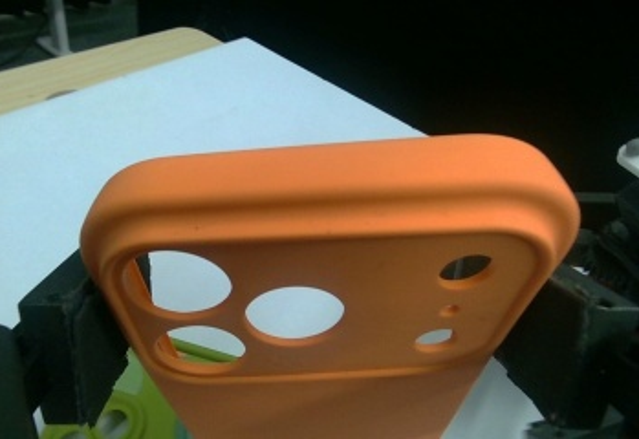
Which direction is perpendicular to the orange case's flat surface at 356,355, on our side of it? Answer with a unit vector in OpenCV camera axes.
[0.08, 0.67, -0.74]

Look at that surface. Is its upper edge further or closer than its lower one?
Closer

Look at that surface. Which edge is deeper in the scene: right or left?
The right edge

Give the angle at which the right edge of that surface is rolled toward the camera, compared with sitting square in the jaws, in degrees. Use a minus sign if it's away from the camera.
1

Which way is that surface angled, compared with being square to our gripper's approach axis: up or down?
Down

